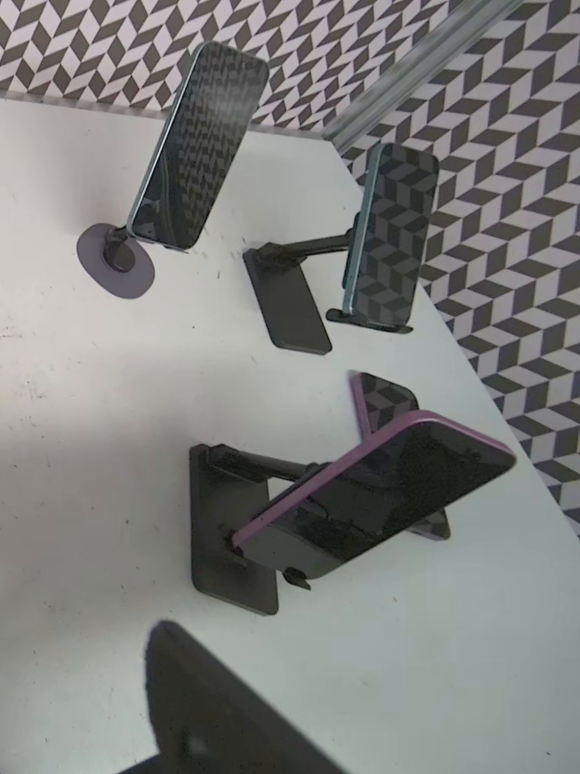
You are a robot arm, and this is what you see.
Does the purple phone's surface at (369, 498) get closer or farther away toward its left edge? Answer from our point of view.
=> closer
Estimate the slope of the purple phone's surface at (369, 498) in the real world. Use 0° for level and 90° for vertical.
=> 70 deg
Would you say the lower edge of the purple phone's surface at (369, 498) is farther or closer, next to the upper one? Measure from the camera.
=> farther
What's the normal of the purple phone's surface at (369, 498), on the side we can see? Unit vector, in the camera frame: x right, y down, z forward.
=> (0.33, 0.67, -0.67)
